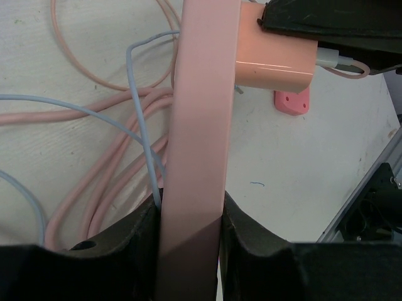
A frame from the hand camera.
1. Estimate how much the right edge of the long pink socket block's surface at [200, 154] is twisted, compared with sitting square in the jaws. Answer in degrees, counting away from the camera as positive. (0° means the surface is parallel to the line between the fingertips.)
1
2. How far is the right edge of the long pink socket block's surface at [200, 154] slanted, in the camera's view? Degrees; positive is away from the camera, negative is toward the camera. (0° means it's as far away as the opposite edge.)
1
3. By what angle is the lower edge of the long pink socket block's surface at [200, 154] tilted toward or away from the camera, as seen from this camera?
3° toward
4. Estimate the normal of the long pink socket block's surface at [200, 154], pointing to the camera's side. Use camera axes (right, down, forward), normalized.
x=0.02, y=-0.07, z=-1.00
